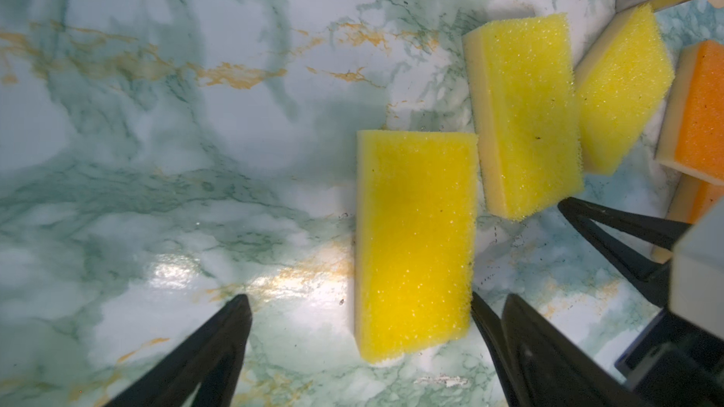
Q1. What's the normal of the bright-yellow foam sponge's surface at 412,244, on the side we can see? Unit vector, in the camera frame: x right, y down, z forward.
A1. (0.28, 0.21, -0.94)

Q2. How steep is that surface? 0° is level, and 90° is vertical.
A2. 2 degrees

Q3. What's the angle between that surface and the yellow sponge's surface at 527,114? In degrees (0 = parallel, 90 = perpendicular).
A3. 2 degrees

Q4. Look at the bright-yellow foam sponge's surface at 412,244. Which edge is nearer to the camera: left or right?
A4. The left edge

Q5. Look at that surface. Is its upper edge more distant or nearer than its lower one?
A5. Nearer

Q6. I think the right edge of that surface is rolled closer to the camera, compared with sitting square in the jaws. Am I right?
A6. Nope

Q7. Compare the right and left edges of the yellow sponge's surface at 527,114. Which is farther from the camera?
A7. The right edge

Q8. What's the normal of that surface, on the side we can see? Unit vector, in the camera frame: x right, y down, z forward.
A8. (0.31, 0.21, -0.93)

